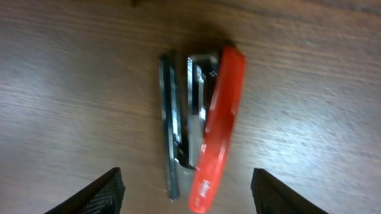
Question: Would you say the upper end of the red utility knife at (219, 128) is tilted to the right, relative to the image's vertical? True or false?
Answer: True

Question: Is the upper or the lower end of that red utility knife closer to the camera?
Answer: The upper end

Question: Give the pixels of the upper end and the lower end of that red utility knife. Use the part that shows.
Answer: (236, 47) and (200, 213)

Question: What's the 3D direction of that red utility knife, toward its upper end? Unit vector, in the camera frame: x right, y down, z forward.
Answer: (0.13, -0.92, -0.38)

